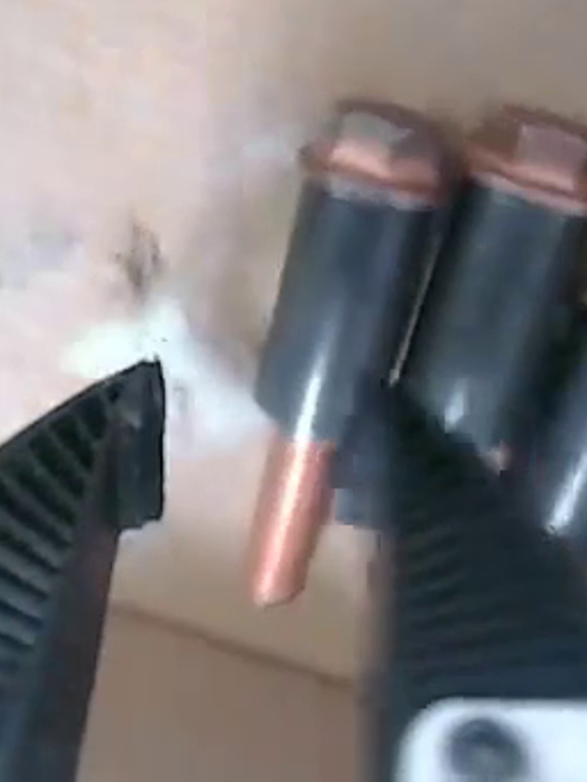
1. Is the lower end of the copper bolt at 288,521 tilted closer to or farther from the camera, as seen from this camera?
Farther
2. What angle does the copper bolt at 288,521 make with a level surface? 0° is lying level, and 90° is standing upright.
10 degrees
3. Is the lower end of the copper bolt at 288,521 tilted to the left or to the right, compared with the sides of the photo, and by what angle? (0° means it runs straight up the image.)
Left by 12 degrees
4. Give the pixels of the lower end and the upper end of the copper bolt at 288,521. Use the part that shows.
269,607 and 306,439
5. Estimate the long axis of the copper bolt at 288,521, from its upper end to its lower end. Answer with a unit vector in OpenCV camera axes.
(-0.18, 0.85, 0.49)
